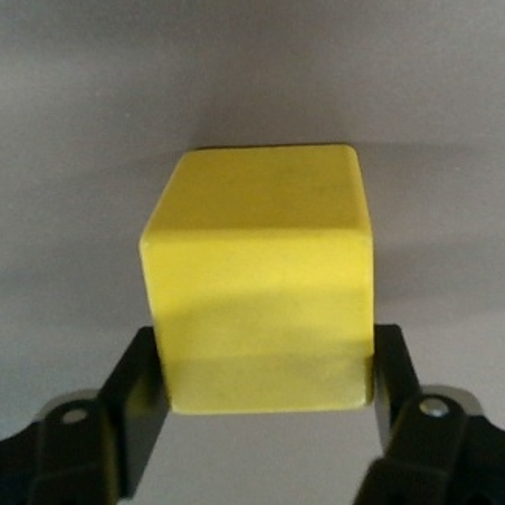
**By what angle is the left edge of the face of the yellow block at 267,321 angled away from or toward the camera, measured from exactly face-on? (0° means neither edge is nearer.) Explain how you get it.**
Normal (right, down, forward): (-0.11, 0.50, -0.86)
Result: 6 deg away from the camera

